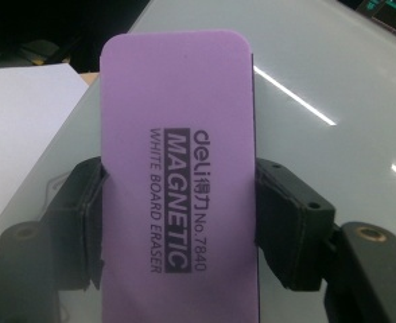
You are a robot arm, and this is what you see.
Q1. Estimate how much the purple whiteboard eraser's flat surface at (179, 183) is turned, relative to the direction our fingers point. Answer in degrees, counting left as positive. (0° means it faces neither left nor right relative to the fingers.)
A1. 7

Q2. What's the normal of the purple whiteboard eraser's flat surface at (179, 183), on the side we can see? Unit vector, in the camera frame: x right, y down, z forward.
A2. [0.06, -0.08, -1.00]

